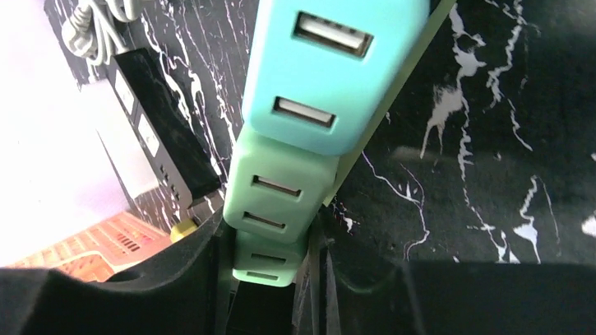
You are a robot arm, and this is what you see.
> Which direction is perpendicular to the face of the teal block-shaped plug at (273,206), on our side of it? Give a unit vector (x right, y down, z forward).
[-0.14, 0.71, -0.69]
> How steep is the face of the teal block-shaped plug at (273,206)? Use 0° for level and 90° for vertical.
39°.
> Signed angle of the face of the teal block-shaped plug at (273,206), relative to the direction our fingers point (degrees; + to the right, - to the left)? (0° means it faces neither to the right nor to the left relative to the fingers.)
-10
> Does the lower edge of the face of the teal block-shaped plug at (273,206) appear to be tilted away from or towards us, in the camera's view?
Away.
